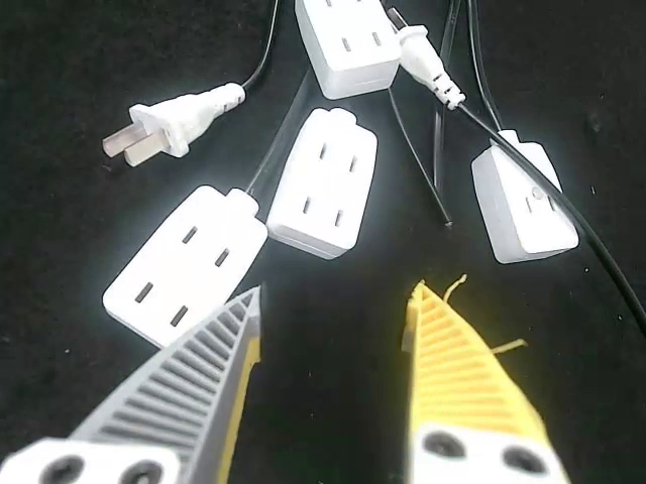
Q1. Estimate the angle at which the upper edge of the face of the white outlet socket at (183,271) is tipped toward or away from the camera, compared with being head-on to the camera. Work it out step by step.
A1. Normal (right, down, forward): x=0.33, y=-0.27, z=-0.90
Result: 12 deg away.

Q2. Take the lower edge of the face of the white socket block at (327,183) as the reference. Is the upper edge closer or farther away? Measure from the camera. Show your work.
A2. Normal (right, down, forward): x=0.33, y=-0.23, z=-0.92
Result: Farther away.

